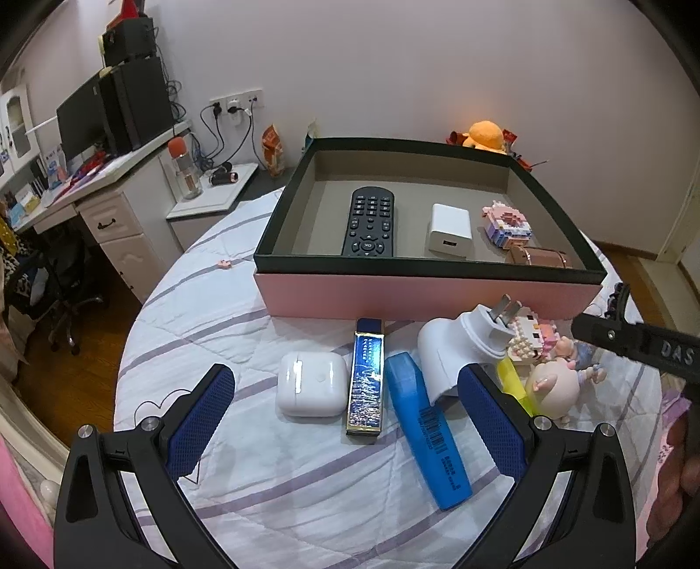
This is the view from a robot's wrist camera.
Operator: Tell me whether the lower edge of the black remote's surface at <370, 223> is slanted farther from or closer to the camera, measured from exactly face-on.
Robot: closer
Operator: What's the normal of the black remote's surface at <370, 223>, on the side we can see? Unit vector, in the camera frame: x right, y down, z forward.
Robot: [-0.03, -0.61, -0.79]
